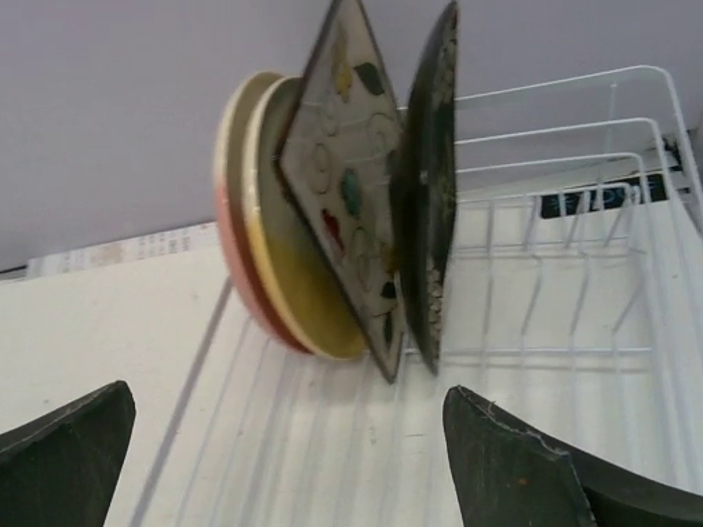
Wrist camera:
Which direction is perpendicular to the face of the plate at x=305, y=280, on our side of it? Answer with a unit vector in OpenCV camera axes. x=0.87, y=-0.09, z=-0.48
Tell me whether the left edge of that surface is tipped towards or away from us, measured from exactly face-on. Towards.
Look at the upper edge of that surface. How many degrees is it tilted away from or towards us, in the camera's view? Away by 8°.
